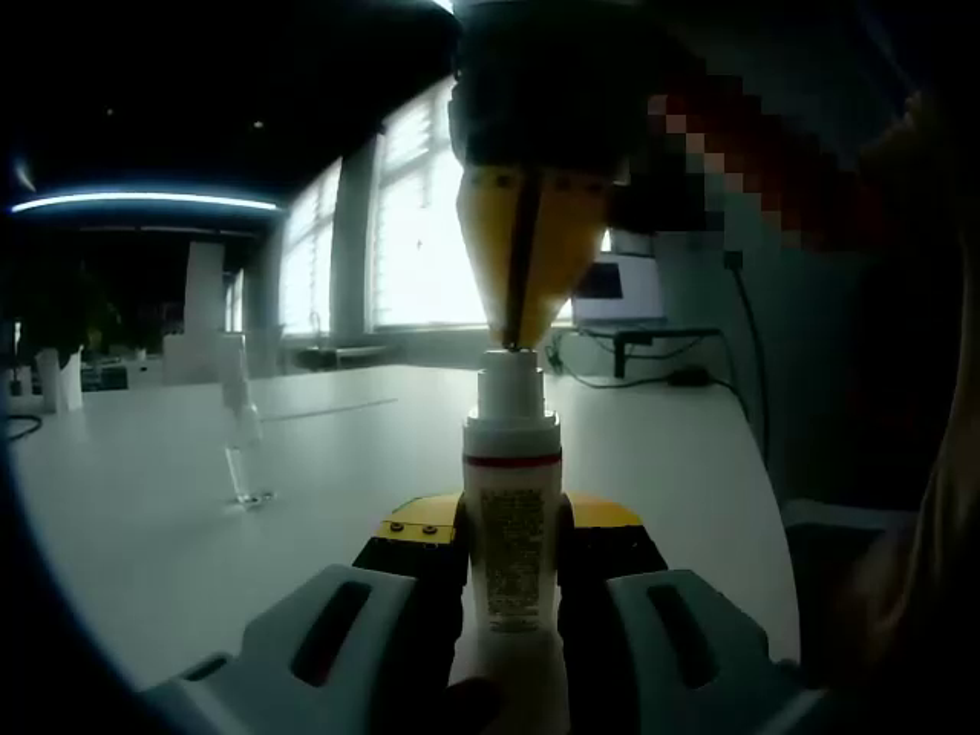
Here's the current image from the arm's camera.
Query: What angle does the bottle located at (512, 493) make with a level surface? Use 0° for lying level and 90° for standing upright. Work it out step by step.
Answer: Ends: upper (511, 351); lower (511, 632)
Axis, lower to upper (right, down, forward): (-0.01, -1.00, 0.00)
Up: (-0.03, -0.99, -0.10)
Result: 84°.
